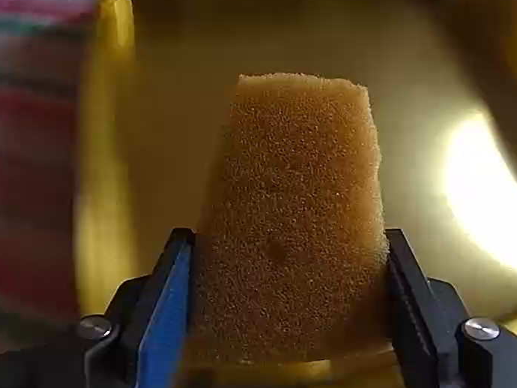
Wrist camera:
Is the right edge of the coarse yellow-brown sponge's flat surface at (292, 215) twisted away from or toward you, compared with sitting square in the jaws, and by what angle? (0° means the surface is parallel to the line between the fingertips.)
0 degrees

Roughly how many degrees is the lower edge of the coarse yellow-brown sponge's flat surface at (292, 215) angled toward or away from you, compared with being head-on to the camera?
26 degrees toward

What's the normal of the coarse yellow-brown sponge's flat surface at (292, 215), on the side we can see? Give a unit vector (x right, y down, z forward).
(-0.03, -0.48, -0.88)

